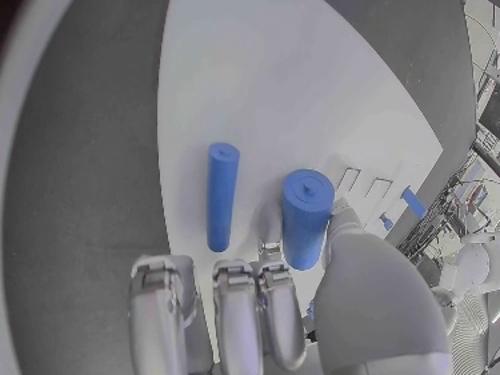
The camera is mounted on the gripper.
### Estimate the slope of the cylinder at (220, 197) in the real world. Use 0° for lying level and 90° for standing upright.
2 degrees.

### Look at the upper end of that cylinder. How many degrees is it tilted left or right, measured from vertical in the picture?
Right by 5 degrees.

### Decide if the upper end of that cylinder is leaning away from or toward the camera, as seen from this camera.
Toward.

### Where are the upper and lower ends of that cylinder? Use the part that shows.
(226, 144) and (217, 251)

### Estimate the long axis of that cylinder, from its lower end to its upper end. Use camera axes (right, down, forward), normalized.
(0.19, -0.80, -0.57)

